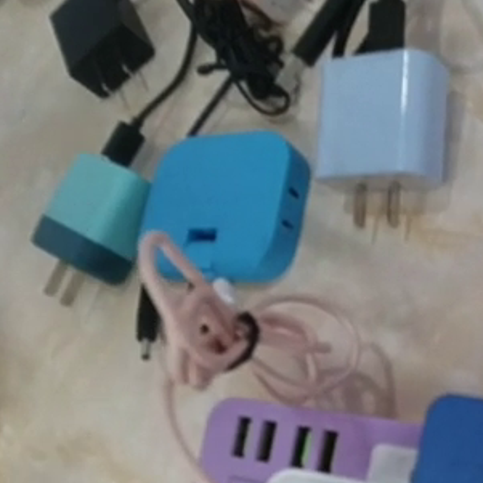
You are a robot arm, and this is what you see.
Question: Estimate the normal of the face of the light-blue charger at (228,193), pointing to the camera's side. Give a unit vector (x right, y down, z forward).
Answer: x=-0.57, y=-0.34, z=-0.75

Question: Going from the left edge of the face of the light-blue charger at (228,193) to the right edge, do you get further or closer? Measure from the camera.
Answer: closer

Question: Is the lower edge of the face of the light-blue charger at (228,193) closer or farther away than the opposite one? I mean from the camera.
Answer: closer

